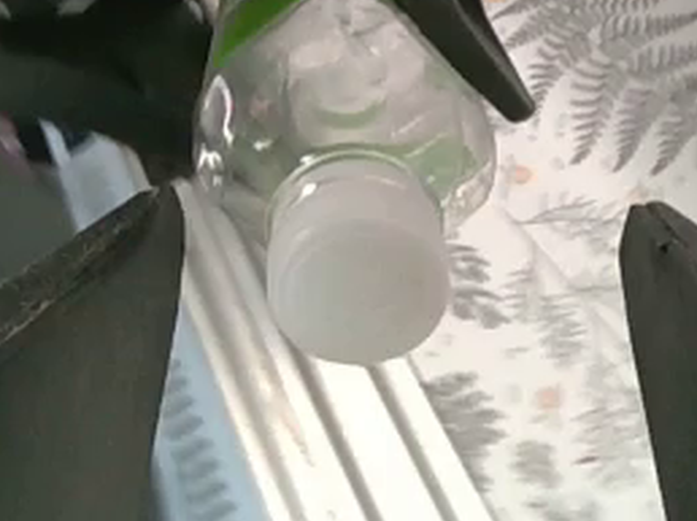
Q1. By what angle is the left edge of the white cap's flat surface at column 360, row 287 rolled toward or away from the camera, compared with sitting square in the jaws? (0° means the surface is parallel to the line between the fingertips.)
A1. Toward the camera by 5 degrees.

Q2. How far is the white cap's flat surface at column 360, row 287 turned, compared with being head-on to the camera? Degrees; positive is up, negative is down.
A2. -30

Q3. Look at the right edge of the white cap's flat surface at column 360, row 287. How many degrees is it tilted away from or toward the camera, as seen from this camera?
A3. Away from the camera by 3 degrees.

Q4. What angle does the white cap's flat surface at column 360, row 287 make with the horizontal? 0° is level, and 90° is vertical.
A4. 54 degrees.

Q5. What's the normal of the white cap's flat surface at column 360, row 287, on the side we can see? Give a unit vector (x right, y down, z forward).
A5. x=0.03, y=0.48, z=-0.88

